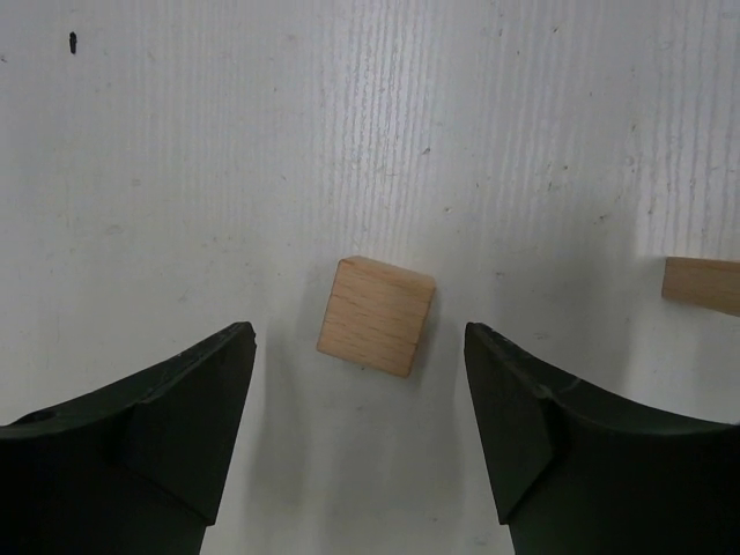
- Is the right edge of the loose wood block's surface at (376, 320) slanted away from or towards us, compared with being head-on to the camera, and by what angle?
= 8 deg towards.
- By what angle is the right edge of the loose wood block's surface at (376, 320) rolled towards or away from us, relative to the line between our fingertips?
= 8 deg towards.
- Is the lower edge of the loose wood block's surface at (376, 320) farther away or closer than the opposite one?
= Farther away.
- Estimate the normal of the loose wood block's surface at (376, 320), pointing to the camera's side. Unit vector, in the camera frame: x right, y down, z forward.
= [-0.14, 0.09, -0.99]
